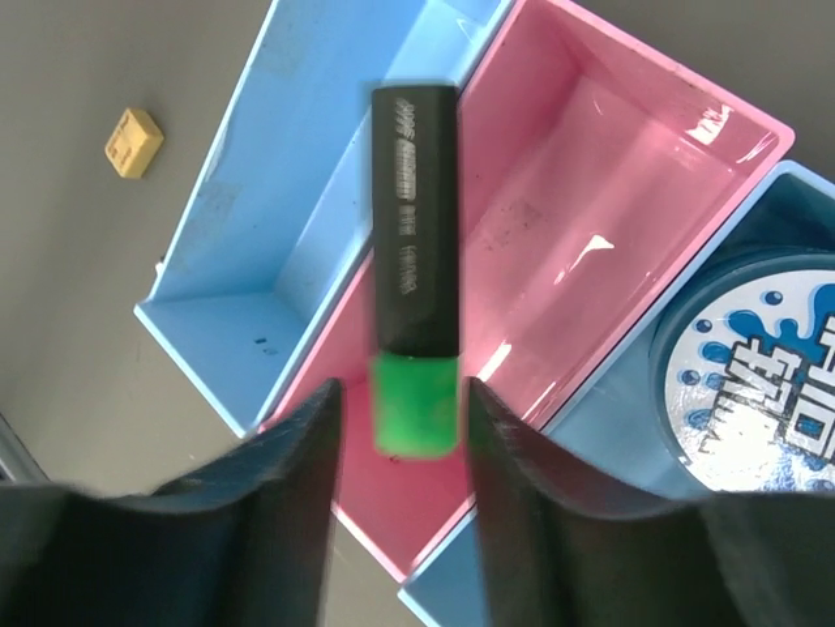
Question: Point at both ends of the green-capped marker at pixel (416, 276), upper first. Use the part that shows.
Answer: (417, 85) and (415, 457)

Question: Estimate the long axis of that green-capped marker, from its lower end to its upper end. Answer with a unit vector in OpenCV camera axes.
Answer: x=0.00, y=-0.99, z=-0.17

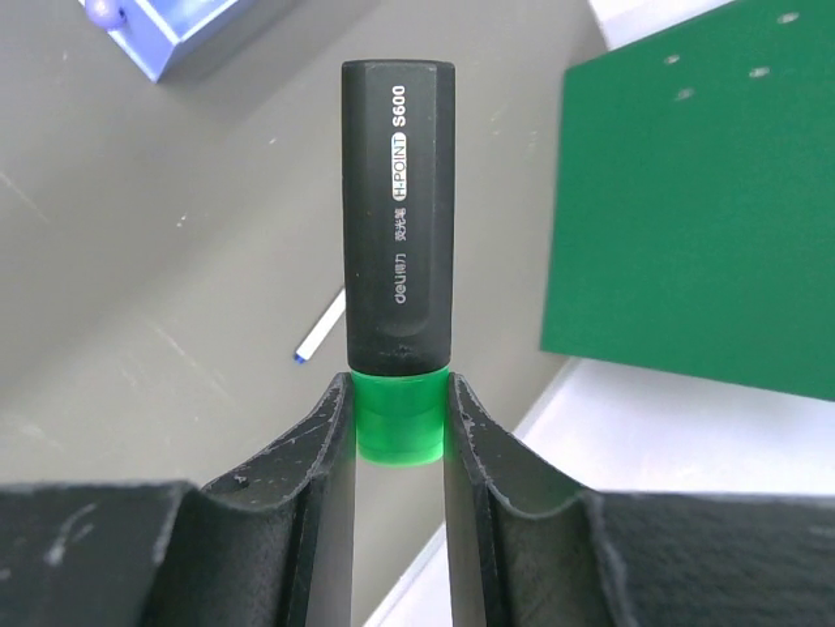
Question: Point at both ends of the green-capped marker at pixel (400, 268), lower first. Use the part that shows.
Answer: (393, 464) and (406, 60)

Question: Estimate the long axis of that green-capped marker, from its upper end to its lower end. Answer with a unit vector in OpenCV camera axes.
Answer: x=-0.04, y=0.95, z=0.32

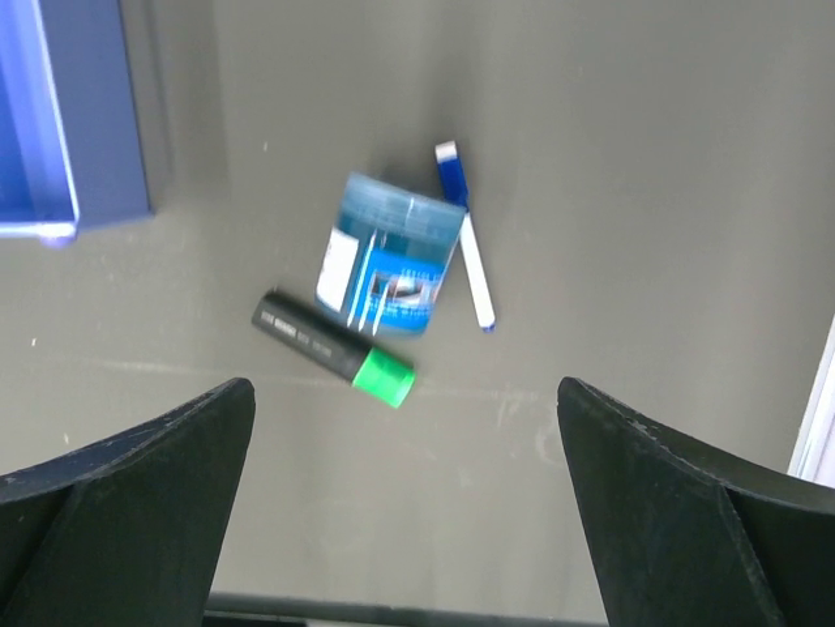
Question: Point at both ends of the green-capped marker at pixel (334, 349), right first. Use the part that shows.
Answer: (408, 392) and (258, 304)

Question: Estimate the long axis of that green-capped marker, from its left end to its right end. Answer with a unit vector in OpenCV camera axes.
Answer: x=0.86, y=0.51, z=0.05

